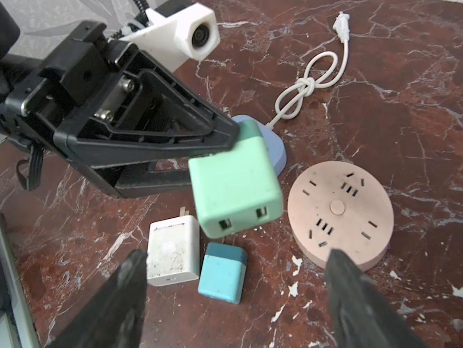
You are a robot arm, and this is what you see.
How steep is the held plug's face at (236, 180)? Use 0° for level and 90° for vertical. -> 8°
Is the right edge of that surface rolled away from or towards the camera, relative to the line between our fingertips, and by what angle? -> 12° towards
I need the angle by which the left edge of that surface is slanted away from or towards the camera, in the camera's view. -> 12° away
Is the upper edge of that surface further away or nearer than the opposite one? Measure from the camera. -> Further away
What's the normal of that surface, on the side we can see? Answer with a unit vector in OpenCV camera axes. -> (-0.21, -0.37, -0.91)
